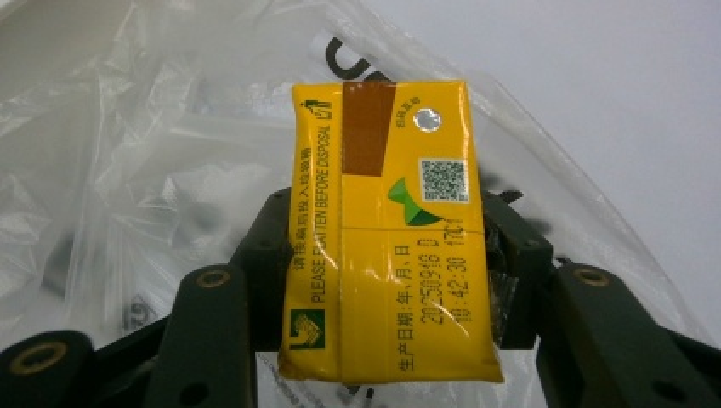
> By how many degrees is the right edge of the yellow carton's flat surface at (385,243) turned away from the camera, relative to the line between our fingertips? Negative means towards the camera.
-2
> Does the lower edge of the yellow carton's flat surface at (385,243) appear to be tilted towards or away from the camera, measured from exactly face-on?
Towards the camera.
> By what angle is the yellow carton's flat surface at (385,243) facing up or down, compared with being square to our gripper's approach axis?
Up by 35°.
